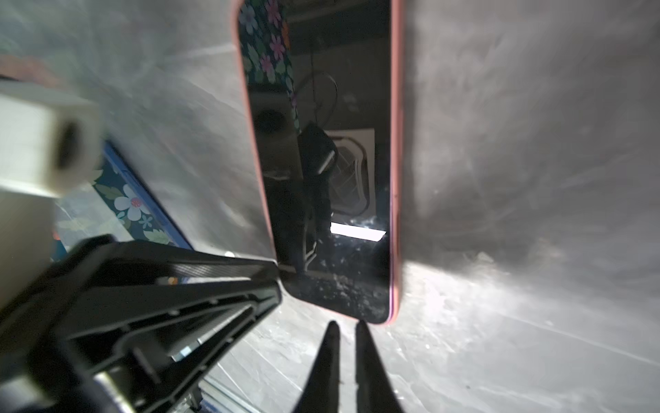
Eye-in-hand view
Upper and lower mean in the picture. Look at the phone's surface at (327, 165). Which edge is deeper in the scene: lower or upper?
Lower.
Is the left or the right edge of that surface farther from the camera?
Left.
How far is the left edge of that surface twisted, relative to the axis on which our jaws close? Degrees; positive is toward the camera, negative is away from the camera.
-27
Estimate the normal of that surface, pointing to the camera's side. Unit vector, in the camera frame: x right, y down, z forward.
(-0.49, 0.36, -0.79)
